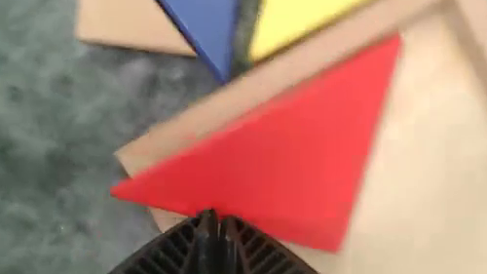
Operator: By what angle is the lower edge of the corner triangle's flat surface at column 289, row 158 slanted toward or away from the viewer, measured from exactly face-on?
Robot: away by 4 degrees
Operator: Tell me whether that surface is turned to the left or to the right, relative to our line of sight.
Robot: right
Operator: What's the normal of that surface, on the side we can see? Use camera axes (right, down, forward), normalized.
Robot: [0.15, 0.03, -0.99]
